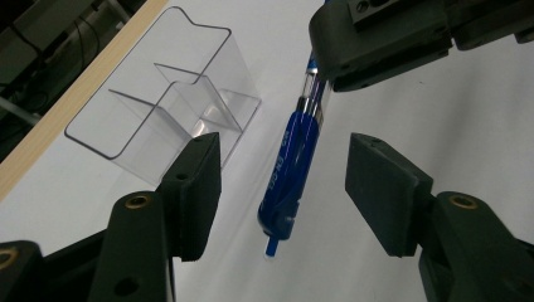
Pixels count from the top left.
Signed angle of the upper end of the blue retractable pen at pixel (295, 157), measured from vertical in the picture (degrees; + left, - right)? -16
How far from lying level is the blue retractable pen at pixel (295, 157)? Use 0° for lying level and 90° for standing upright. 25 deg
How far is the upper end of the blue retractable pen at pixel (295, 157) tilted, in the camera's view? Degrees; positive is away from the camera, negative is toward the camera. -4
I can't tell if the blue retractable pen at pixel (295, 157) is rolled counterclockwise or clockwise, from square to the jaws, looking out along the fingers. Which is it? clockwise
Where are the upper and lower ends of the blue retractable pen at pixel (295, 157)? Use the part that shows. (324, 57) and (265, 256)
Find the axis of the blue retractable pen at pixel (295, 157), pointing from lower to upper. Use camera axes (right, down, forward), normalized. [0.27, -0.96, -0.08]
